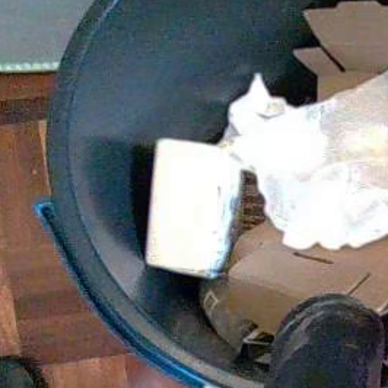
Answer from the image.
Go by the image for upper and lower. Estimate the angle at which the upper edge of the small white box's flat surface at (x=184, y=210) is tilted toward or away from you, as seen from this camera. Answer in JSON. {"direction": "away", "degrees": 1}
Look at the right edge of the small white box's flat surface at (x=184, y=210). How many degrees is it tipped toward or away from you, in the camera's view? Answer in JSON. {"direction": "toward", "degrees": 6}
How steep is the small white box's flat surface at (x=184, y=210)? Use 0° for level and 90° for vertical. 11 degrees.
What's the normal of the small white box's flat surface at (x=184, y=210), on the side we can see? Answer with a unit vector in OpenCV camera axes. x=-0.09, y=-0.04, z=-1.00
